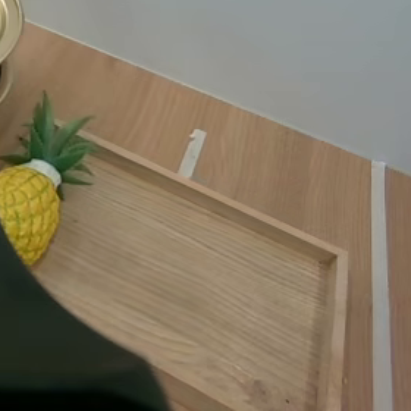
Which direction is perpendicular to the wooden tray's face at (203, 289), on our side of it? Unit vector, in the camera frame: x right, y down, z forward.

[0.34, -0.61, -0.72]

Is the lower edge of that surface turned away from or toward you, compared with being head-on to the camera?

Toward me

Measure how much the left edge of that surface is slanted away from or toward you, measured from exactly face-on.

23° toward me

